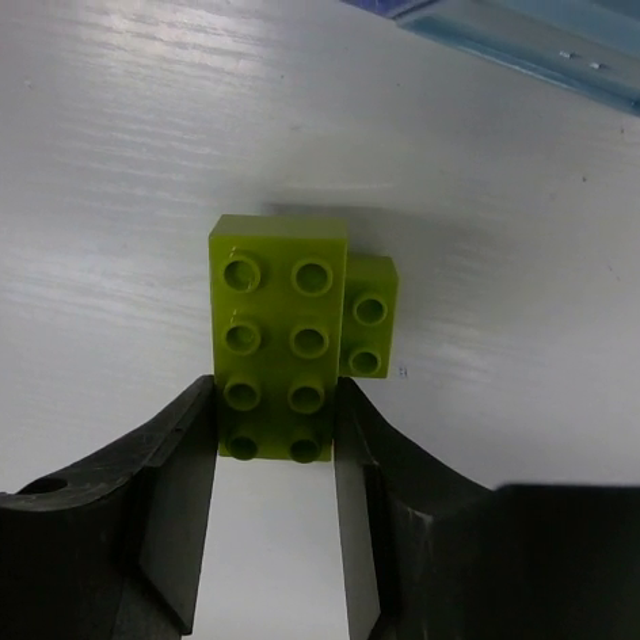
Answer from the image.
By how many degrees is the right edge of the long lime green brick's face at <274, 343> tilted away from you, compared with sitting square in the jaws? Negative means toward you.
0
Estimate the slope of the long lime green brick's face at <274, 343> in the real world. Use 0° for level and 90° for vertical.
3 degrees
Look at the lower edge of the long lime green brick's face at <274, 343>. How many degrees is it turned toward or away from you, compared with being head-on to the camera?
26 degrees away
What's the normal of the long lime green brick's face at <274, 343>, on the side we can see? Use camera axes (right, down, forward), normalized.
x=0.04, y=0.39, z=-0.92
